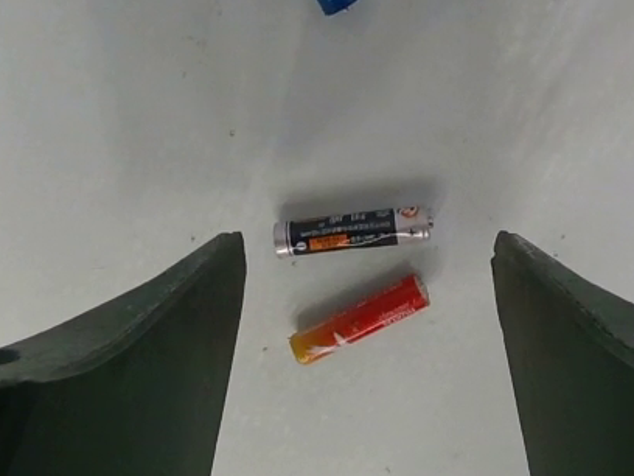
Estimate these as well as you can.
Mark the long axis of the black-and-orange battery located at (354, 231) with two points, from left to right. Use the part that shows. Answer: (274, 239) and (433, 224)
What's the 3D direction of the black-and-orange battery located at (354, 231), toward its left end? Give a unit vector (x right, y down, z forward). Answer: [-0.99, 0.09, 0.08]
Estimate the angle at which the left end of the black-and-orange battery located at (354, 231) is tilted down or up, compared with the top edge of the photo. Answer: 5 deg down
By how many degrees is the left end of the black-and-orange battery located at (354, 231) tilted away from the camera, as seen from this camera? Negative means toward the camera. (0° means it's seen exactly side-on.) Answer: 1
